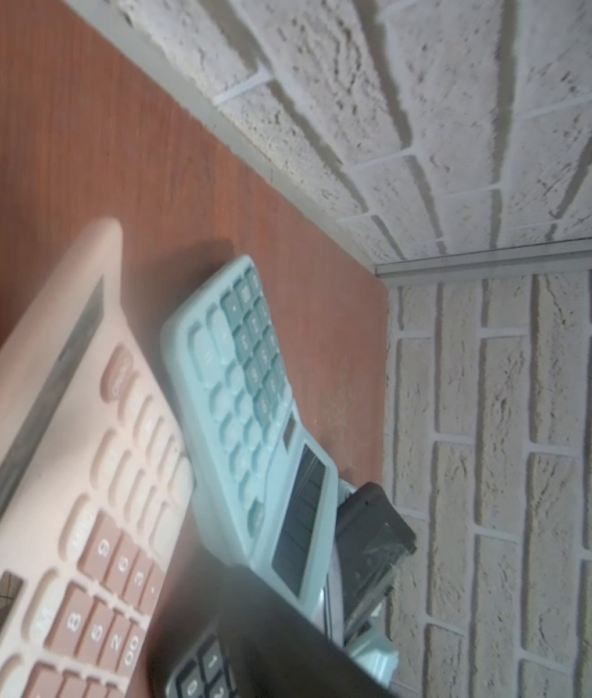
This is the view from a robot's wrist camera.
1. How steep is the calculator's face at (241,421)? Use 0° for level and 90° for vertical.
8°
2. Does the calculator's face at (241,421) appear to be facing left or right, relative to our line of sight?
Right
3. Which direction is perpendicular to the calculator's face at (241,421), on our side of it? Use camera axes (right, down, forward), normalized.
(0.95, -0.13, -0.28)
